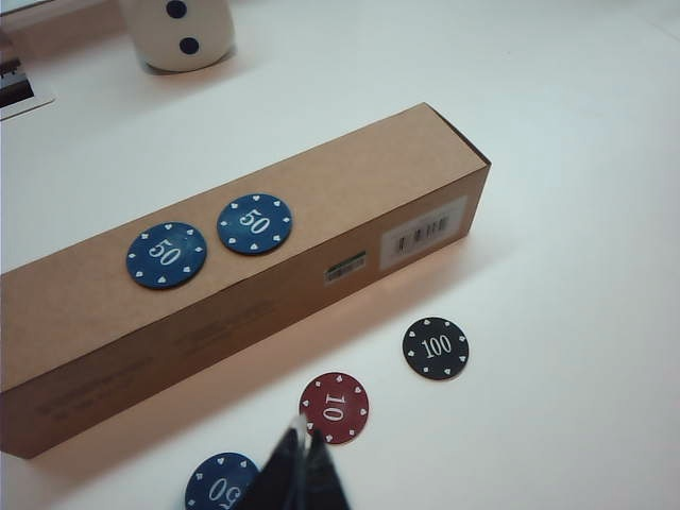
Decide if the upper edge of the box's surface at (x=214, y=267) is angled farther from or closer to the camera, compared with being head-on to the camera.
farther

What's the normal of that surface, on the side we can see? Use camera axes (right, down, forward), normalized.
x=-0.03, y=-0.53, z=-0.84

